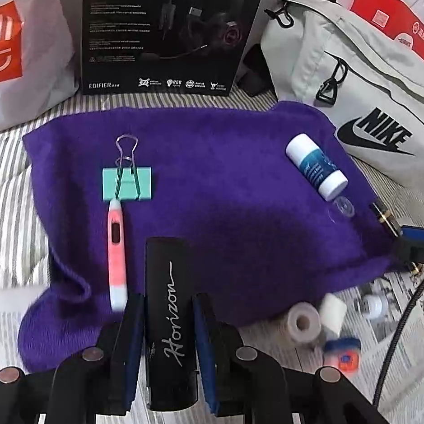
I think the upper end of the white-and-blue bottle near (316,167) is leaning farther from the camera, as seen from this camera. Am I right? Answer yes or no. Yes.
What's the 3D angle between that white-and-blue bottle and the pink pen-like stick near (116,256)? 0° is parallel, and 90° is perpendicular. 19 degrees.
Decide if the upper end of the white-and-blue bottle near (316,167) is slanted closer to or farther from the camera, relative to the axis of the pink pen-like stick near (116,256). Closer to the camera.
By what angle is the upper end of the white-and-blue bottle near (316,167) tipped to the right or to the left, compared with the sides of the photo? To the left by 40 degrees.
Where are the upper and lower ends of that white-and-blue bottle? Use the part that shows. (292,139) and (339,196)
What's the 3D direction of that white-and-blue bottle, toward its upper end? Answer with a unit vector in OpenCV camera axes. (-0.50, -0.78, 0.38)
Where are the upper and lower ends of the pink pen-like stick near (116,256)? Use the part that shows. (114,200) and (119,311)
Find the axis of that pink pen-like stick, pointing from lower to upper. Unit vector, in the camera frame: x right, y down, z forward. (-0.21, -0.81, 0.54)
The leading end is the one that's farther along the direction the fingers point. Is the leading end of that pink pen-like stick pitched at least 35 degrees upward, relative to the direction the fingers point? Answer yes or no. Yes.
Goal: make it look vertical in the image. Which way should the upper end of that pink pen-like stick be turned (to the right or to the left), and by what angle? Turn it to the right by 3 degrees.
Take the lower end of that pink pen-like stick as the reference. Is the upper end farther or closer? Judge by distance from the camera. Farther.
